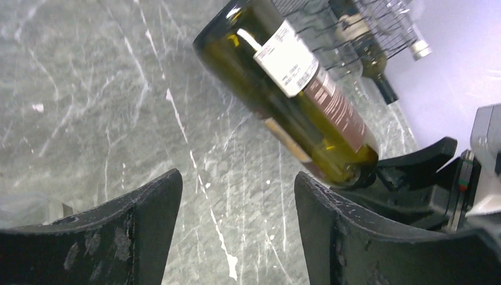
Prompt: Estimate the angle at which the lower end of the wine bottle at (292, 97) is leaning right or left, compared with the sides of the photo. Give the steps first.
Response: Ends: lower (363, 182); upper (220, 11)
Result: 40° right.

